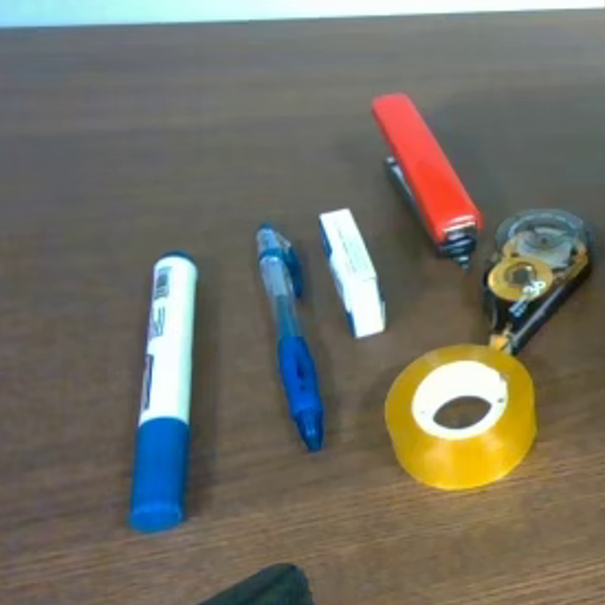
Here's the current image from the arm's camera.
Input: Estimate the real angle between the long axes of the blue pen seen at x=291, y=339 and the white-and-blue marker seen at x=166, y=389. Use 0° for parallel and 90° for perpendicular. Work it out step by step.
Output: Ends: lower x=312, y=451; upper x=270, y=224
Axis, upper to lower (right, down, forward): [0.11, 0.62, -0.78]
Other ends: upper x=178, y=252; lower x=154, y=530
Other axis, lower to upper: [-0.04, -0.67, 0.74]
Result: 5°
